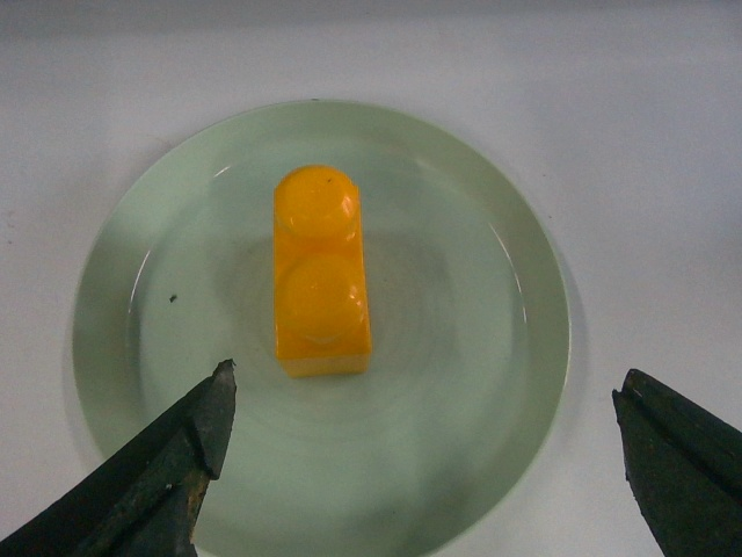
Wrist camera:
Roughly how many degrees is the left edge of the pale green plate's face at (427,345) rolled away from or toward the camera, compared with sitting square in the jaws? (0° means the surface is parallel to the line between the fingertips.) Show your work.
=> Normal (right, down, forward): x=0.09, y=-0.37, z=-0.93
Line between the fingertips: x=1.00, y=-0.03, z=-0.03
Result: 7° toward
